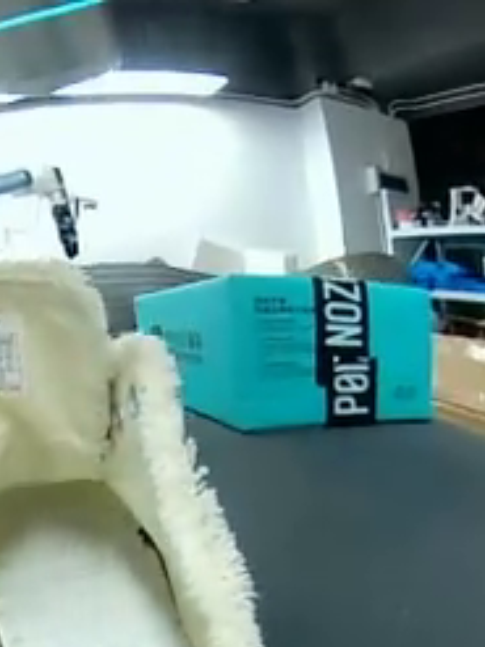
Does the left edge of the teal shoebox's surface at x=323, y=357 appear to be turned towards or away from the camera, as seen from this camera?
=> towards the camera
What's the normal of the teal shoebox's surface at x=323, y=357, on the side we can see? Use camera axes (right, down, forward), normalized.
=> (0.40, 0.01, -0.92)
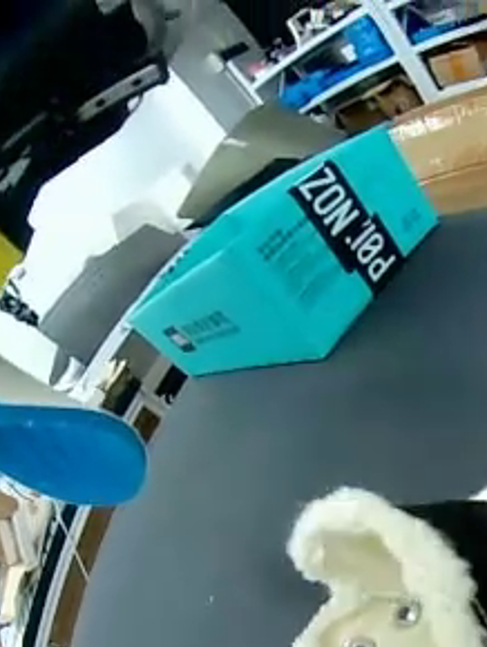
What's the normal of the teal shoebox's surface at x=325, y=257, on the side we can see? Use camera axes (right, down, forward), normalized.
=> (0.44, -0.09, -0.89)
